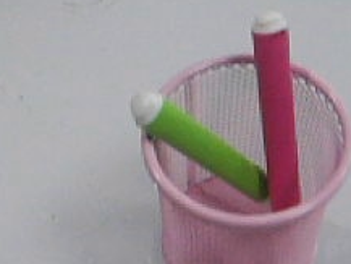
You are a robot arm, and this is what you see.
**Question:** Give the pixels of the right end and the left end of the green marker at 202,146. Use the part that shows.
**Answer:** 270,193 and 132,98

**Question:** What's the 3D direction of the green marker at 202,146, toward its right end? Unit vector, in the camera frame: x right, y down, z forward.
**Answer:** (0.63, 0.42, 0.65)

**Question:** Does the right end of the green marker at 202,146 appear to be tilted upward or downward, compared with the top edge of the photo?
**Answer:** Downward.

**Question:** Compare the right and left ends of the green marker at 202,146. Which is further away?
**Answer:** The right end.

